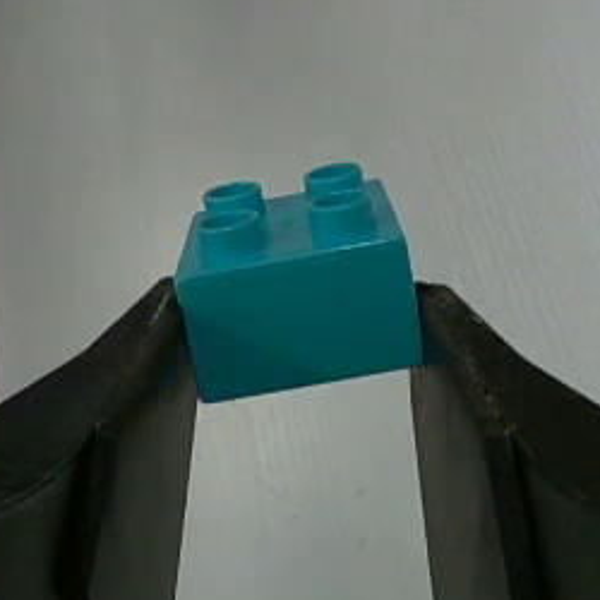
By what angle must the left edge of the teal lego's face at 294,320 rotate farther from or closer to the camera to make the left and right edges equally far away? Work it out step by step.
Normal (right, down, forward): [0.00, 0.36, -0.93]
Result: turn it 1° closer to the camera

